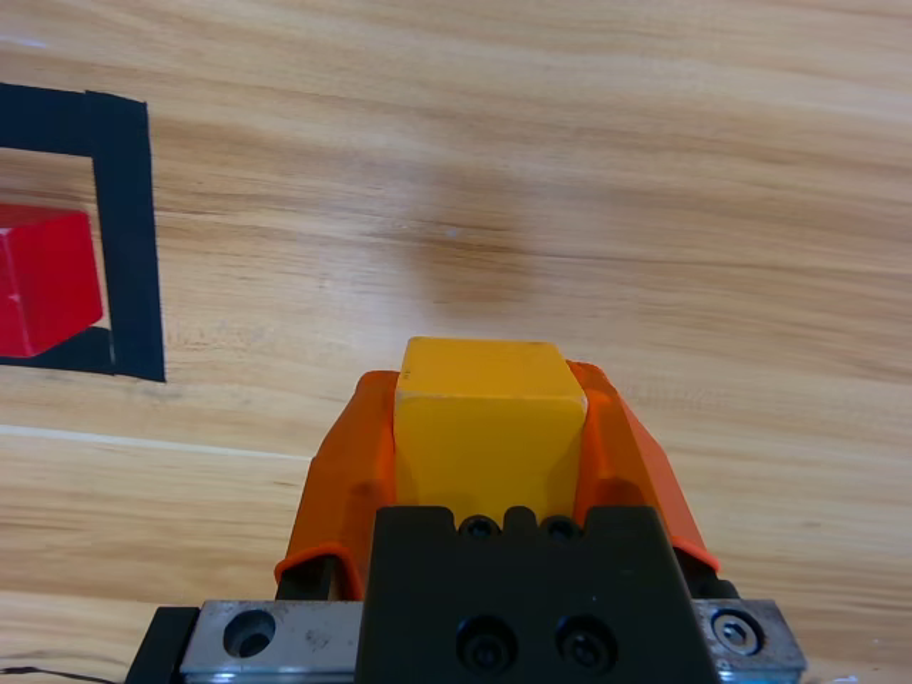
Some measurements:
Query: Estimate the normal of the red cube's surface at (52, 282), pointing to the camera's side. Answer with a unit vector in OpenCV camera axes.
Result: x=0.99, y=0.10, z=-0.02
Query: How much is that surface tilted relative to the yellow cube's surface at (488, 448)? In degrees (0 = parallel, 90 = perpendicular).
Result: 84 deg
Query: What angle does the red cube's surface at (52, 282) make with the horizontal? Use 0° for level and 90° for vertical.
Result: 86 deg
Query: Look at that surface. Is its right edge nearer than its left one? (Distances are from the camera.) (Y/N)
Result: N
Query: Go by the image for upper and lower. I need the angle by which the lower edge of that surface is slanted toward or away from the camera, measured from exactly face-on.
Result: away from the camera by 6 deg
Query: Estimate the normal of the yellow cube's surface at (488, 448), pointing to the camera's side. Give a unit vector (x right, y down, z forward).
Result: x=0.05, y=0.34, z=-0.94
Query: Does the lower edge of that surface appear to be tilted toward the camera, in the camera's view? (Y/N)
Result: N
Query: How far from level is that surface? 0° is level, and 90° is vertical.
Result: 3 deg
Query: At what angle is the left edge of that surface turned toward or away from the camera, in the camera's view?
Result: toward the camera by 7 deg
